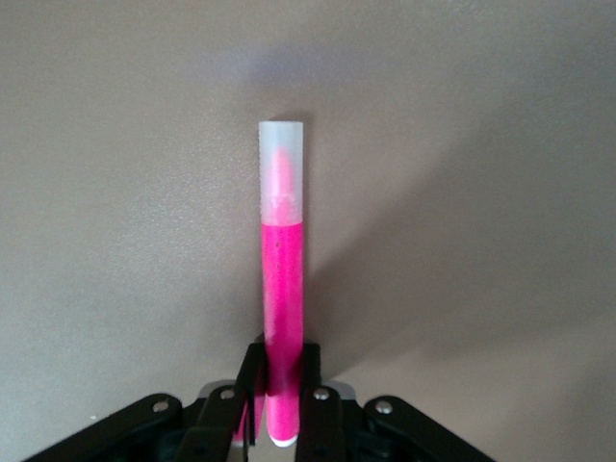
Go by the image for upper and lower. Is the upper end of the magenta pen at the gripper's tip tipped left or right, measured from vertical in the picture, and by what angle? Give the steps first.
Ends: upper (281, 121); lower (283, 446)
Result: 0 degrees.
